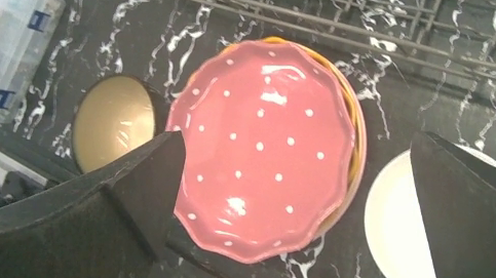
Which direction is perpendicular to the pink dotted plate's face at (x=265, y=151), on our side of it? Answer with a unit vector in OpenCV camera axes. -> [-0.50, -0.13, -0.85]
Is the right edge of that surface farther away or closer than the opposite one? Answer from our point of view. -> Closer.
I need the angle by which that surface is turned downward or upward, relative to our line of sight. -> Up by 7 deg.
